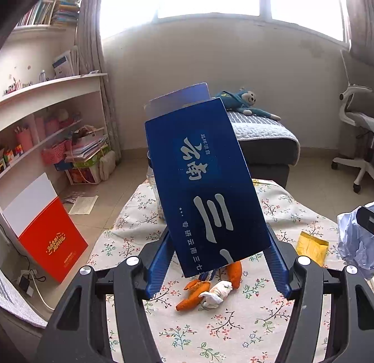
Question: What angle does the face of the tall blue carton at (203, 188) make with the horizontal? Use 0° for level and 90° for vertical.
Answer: 48°

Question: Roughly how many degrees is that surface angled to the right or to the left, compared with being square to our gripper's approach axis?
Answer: left by 2°

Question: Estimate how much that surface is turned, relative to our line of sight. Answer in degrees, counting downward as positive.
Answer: -6

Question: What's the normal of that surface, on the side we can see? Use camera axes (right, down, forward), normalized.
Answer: (-0.20, -0.14, -0.97)

